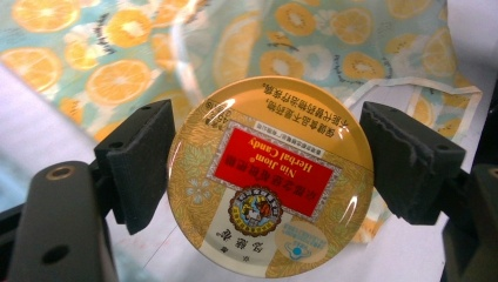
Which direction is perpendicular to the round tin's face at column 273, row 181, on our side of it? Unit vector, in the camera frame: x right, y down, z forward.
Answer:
(0.02, 0.08, -1.00)
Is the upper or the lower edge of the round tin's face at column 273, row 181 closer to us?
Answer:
upper
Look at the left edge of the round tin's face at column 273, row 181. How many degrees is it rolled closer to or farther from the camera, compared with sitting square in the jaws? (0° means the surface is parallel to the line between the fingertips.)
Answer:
closer by 1°
